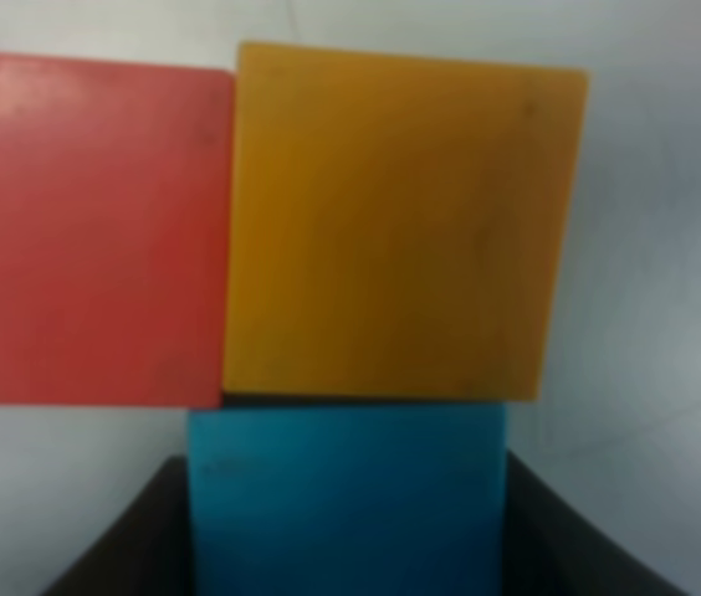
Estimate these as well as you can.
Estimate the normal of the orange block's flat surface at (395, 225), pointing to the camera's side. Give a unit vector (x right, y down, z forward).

(0.11, 0.19, -0.97)

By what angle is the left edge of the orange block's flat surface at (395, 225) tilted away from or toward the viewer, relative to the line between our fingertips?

1° toward

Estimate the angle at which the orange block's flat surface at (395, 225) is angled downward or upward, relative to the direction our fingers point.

12° up

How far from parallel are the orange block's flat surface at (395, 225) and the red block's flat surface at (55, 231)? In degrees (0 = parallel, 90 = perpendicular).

1°

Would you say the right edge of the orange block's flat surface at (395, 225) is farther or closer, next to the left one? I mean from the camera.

Farther

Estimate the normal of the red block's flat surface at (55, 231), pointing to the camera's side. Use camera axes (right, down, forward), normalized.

(0.10, 0.19, -0.98)

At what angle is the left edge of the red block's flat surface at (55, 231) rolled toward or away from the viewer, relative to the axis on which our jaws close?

1° toward

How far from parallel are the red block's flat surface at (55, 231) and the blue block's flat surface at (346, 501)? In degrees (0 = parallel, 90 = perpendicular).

3°

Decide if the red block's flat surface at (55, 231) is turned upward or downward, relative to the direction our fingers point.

Up

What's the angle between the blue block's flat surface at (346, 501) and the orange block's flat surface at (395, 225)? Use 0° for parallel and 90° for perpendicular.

3°

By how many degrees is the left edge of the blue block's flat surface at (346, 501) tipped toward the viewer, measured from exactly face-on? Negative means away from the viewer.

8

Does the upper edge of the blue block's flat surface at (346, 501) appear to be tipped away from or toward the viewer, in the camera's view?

Toward

